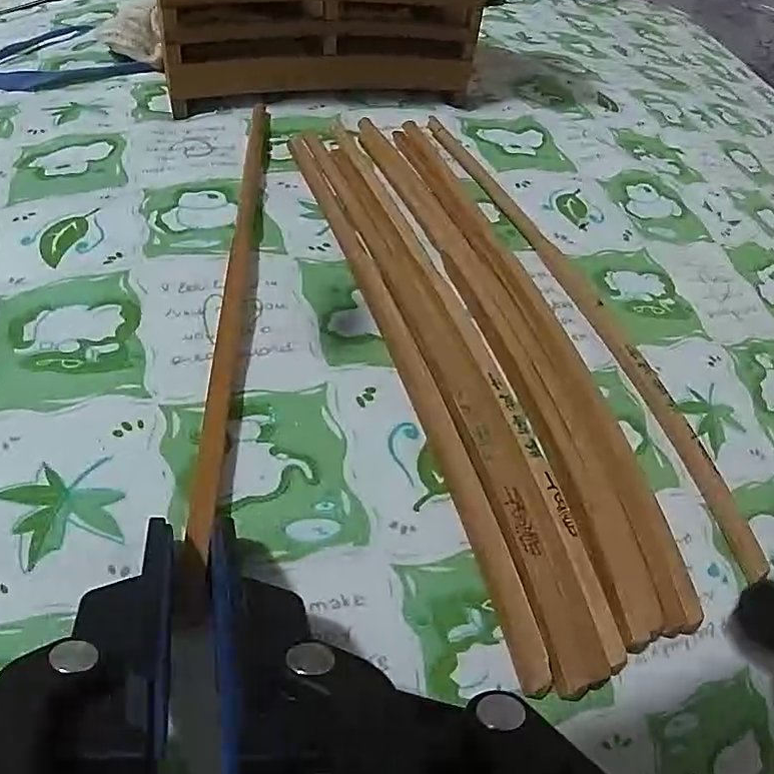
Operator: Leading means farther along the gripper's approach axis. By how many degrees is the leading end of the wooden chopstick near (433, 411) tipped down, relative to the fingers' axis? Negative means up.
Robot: -36
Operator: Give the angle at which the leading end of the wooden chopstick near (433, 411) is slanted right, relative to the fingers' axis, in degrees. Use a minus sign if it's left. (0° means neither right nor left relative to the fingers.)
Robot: -11
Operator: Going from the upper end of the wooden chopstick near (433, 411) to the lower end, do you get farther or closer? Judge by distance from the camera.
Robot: closer
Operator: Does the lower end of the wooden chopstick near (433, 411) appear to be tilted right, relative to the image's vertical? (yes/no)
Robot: yes
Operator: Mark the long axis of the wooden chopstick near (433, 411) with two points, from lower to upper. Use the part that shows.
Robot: (539, 693) and (293, 141)
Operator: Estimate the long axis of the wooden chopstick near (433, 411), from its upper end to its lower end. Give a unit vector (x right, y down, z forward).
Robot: x=0.34, y=0.77, z=-0.54
